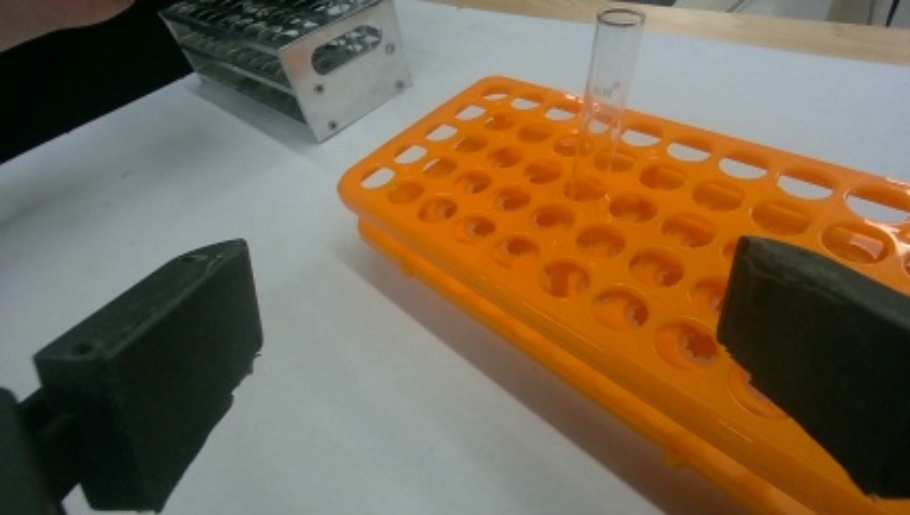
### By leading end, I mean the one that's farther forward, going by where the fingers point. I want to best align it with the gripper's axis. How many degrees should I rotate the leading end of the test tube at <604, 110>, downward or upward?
Turn it up by 51°.

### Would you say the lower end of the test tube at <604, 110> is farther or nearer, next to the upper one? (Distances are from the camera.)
Farther.

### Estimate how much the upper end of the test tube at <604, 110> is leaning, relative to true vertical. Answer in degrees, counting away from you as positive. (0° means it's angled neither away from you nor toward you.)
-9

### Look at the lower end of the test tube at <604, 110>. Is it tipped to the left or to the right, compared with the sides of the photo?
Left.

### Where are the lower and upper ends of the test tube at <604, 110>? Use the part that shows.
<586, 200> and <623, 8>

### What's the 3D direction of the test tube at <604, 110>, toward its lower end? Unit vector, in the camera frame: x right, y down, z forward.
x=0.11, y=0.54, z=0.83

